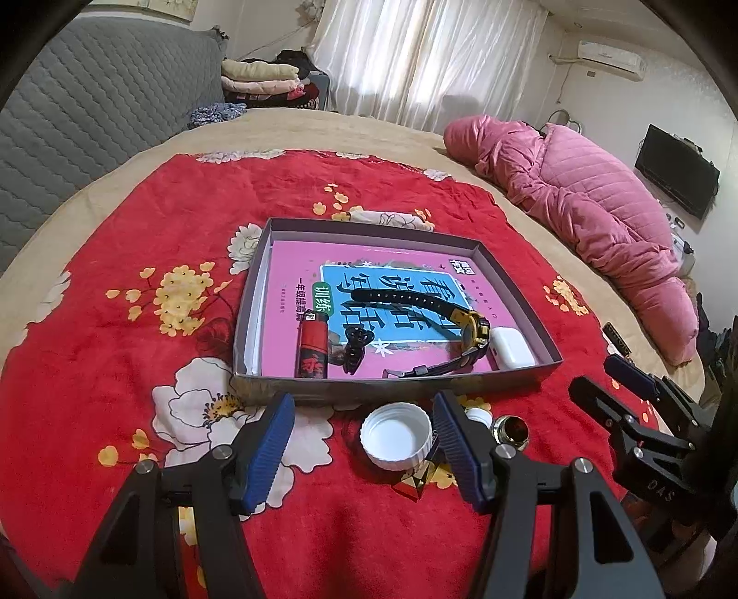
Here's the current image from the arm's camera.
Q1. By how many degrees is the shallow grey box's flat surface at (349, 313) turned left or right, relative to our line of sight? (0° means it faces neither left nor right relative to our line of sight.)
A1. 13 degrees right

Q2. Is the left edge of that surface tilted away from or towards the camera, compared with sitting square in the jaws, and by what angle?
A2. 11 degrees towards the camera

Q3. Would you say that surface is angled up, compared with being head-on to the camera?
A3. yes

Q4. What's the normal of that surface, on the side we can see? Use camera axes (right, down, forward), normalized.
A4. [0.21, -0.73, -0.65]

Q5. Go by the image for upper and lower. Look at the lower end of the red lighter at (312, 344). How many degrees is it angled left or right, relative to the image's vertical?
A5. 2 degrees left

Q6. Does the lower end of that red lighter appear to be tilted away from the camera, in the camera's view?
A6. no

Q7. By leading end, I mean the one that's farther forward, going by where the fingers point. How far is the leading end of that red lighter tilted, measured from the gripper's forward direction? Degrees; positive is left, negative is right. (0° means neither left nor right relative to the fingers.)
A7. 6

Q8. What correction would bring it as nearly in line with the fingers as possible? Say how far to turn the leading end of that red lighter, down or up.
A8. turn it 31 degrees down

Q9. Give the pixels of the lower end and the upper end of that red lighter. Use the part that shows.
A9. (311, 378) and (314, 310)

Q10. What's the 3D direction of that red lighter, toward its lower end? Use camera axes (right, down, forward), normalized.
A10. [0.10, 0.67, -0.74]

